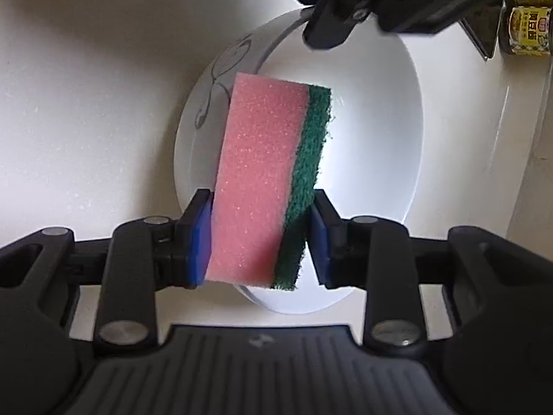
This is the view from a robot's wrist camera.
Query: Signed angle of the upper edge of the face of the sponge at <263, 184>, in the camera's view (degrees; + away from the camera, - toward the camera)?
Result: -6
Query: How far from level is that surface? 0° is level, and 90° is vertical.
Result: 42°
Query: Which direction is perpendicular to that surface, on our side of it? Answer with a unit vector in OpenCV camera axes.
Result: (0.02, 0.15, -0.99)
